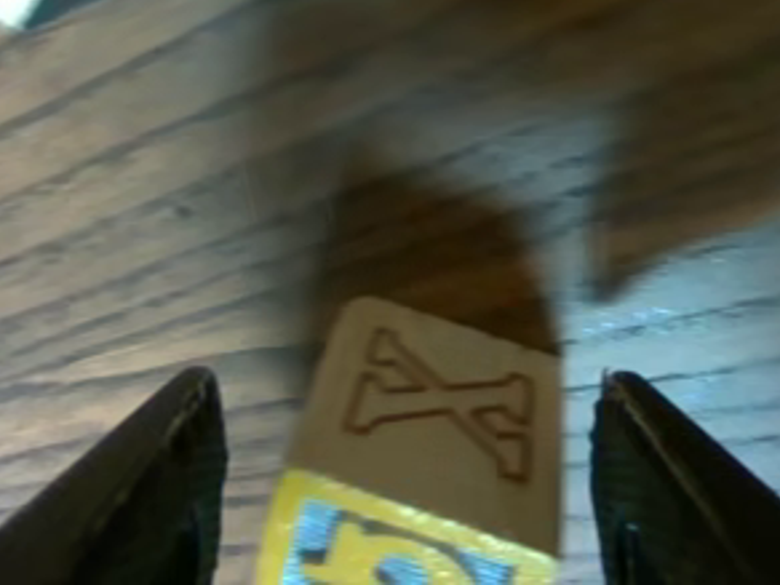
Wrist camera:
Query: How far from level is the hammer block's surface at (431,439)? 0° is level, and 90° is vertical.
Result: 87°.
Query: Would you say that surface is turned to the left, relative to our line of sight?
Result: No.
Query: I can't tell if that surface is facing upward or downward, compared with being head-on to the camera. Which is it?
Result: Upward.
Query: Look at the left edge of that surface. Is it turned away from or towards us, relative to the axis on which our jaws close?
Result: Towards us.
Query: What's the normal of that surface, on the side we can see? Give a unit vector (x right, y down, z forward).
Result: [0.23, -0.80, -0.55]
